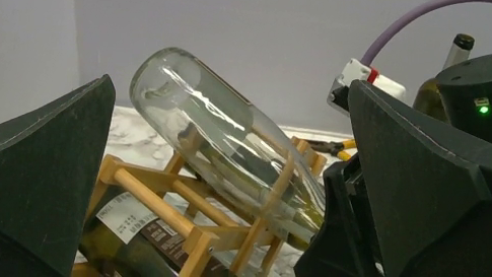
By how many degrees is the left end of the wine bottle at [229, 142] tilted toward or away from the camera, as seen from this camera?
7° away

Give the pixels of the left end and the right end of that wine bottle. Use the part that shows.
[147, 60] and [318, 230]

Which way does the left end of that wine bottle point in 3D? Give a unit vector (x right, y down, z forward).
[-0.72, -0.69, 0.09]

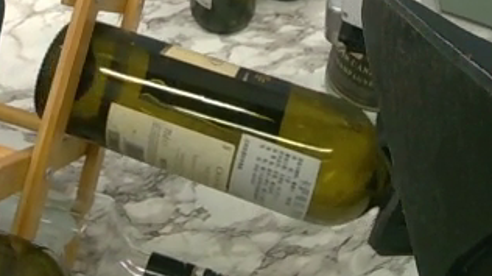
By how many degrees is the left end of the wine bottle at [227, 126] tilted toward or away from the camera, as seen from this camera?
6° away

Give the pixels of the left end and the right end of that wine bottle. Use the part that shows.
[77, 67] and [387, 188]

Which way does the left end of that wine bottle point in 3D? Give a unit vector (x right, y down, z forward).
[-0.94, -0.34, 0.06]

